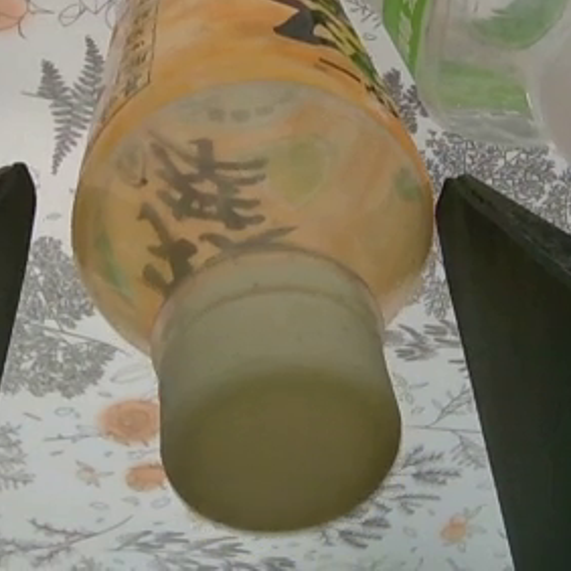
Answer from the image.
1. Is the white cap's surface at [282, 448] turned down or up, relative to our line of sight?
down
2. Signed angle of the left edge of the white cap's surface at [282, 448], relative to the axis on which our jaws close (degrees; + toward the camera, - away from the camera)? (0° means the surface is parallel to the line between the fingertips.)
3
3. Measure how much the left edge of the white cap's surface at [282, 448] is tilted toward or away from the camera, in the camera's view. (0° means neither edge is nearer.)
8° toward
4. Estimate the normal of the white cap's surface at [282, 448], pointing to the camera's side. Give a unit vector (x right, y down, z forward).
x=0.10, y=0.59, z=-0.80
